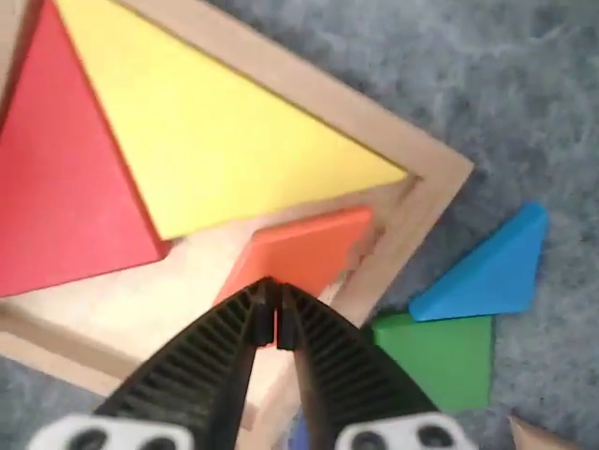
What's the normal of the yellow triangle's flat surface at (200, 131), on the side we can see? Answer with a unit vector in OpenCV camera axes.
(-0.02, 0.35, -0.93)

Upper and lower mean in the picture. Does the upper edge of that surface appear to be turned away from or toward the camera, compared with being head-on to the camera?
Toward.

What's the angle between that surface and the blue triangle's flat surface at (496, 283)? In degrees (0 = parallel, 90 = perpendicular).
4°.

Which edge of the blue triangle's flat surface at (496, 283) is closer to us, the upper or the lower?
Upper.

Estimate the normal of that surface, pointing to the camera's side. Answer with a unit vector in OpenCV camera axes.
(-0.04, 0.42, -0.91)

